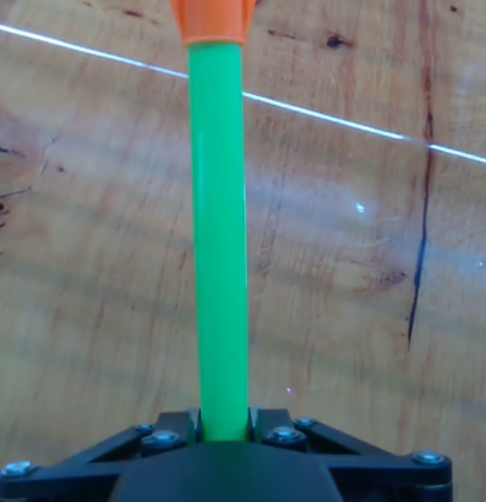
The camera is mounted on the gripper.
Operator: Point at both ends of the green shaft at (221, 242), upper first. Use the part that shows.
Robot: (214, 43) and (228, 440)
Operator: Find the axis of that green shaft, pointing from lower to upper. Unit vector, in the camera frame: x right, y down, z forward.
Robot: x=-0.03, y=-0.99, z=-0.10
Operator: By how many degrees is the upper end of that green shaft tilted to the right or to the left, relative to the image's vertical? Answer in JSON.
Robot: {"direction": "left", "degrees": 2}
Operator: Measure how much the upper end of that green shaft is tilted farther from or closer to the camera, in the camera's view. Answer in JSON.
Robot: {"direction": "closer", "degrees": 6}
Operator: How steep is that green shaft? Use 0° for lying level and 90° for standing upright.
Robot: 27 degrees
